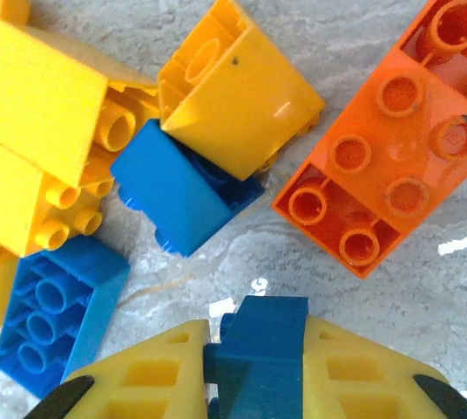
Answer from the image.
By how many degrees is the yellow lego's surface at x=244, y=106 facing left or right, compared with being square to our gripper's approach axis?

Right by 13 degrees

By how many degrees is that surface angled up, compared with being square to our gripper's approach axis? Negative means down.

-19

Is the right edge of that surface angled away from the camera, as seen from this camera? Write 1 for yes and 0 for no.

1

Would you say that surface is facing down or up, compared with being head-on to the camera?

Down

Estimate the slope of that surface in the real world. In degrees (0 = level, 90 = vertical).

42 degrees

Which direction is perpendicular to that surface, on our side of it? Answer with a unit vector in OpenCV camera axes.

(0.19, 0.68, -0.71)

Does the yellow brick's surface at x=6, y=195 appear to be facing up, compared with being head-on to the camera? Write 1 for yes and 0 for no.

0

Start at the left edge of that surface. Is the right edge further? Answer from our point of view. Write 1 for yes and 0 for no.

0

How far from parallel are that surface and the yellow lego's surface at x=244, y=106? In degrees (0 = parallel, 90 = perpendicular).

41 degrees

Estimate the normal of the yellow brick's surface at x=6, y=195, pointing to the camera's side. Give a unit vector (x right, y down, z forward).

(-0.33, 0.25, -0.91)

